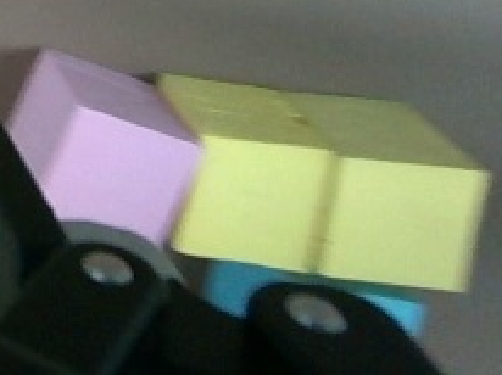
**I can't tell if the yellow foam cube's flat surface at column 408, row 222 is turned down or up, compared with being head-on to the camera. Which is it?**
down

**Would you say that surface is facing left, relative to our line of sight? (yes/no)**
no

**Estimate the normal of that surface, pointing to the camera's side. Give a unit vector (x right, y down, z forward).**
(0.34, 0.49, -0.80)

